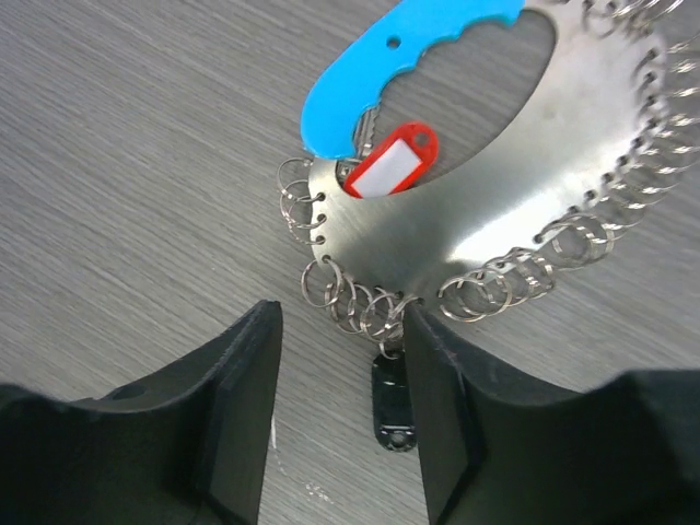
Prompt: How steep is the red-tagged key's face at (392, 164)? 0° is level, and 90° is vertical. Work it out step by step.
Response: Normal (right, down, forward): x=-0.12, y=0.23, z=-0.97
Up: x=-0.14, y=0.01, z=-0.99
Result: 13°

